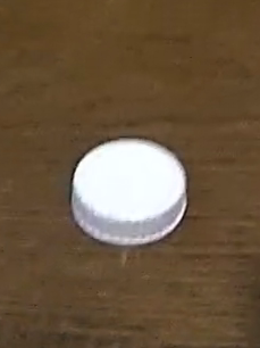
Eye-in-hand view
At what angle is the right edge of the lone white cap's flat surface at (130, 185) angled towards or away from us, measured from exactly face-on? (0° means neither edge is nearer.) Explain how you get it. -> Normal (right, down, forward): [0.01, -0.68, -0.74]
Result: away from us by 1 deg
